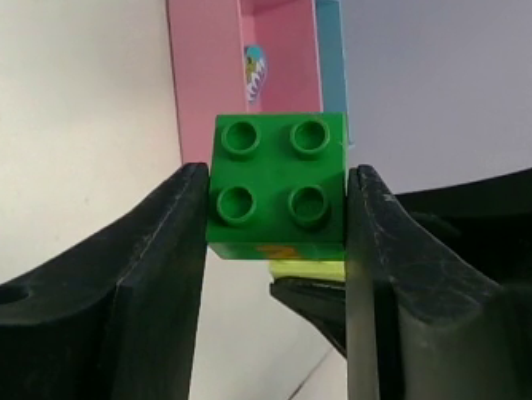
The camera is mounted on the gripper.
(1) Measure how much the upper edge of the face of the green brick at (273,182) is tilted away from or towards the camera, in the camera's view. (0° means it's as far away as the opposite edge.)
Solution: 15 deg away from the camera
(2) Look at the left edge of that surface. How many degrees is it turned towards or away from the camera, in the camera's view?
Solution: 7 deg away from the camera
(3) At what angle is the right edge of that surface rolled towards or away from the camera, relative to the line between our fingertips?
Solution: 5 deg towards the camera
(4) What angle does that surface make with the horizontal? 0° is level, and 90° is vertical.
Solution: 70 deg
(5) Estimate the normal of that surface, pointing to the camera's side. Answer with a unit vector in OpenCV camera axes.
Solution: (-0.13, -0.23, -0.96)
